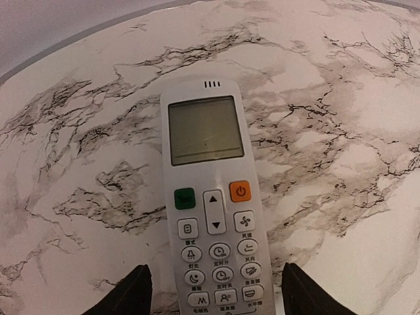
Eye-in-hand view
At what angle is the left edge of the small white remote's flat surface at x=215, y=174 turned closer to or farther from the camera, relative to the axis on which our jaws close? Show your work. Normal (right, down, forward): [-0.04, -0.31, -0.95]
Line between the fingertips: [1.00, -0.02, -0.03]
Result: 0 deg.
